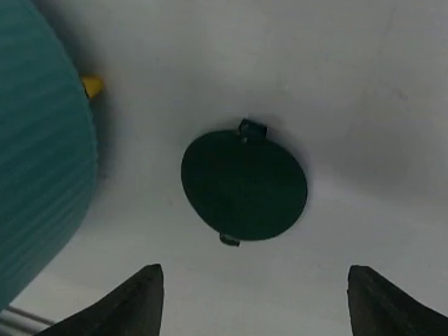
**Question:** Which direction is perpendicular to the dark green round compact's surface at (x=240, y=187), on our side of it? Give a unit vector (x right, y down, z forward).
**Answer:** x=-0.33, y=0.43, z=-0.84

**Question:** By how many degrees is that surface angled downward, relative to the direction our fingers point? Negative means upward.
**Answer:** -18

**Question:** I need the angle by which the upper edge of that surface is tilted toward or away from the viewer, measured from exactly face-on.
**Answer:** Toward by 29°

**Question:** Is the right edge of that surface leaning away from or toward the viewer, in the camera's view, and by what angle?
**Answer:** Toward by 20°

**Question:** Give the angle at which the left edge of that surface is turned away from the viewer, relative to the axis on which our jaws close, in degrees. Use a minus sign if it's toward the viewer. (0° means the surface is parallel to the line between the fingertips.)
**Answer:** 16

